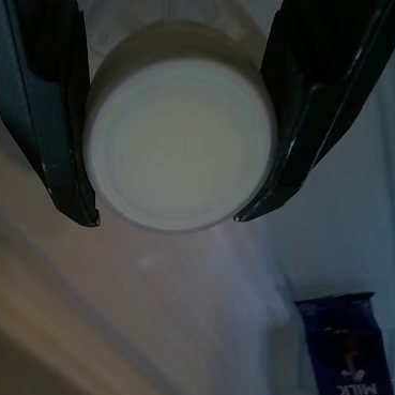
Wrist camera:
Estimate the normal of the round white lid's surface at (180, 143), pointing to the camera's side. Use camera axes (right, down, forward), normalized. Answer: (0.18, 0.42, -0.89)
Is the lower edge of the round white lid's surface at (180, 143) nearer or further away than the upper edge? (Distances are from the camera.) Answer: further away
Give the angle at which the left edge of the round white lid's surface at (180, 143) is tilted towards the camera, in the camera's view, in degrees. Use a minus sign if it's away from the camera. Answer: 9
